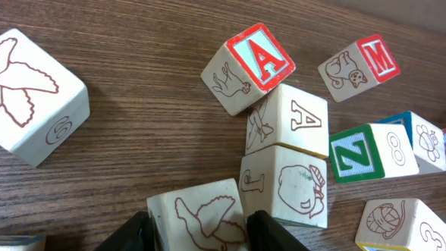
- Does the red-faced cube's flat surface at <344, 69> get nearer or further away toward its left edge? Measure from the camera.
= Further away
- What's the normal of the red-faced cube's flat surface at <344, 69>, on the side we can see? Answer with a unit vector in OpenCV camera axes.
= [-0.75, 0.40, -0.53]
